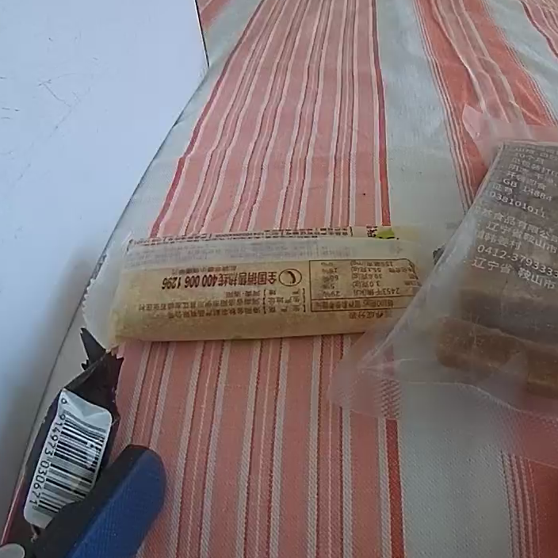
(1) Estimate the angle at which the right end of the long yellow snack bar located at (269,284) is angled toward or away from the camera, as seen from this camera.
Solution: 3° toward
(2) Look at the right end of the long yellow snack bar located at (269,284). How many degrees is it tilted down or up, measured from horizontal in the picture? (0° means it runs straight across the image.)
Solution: 4° up
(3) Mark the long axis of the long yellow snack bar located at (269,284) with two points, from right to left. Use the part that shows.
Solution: (434,272) and (105,298)
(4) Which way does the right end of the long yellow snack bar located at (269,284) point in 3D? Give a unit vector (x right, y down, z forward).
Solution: (1.00, -0.07, -0.03)
